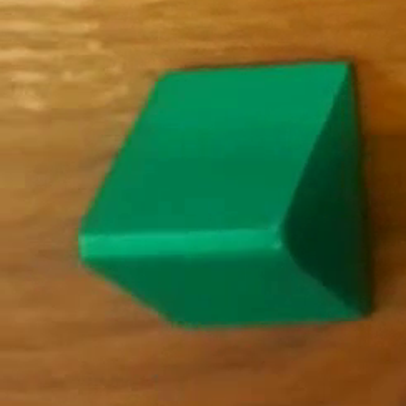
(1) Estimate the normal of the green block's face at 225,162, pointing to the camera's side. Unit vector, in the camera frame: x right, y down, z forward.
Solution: [-0.48, -0.54, -0.69]
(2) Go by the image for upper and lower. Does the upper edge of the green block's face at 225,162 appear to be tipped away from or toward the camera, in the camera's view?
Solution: Away
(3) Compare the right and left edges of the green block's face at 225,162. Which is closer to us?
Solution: Right
